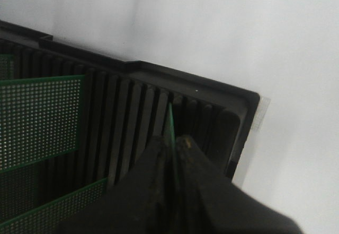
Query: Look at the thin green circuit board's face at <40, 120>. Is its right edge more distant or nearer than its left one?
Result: More distant.
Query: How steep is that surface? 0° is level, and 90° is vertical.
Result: 67°.
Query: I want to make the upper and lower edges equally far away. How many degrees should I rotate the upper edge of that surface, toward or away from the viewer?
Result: Turn it away from the viewer by 24°.
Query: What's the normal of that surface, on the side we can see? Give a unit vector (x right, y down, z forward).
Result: [0.74, 0.35, -0.58]
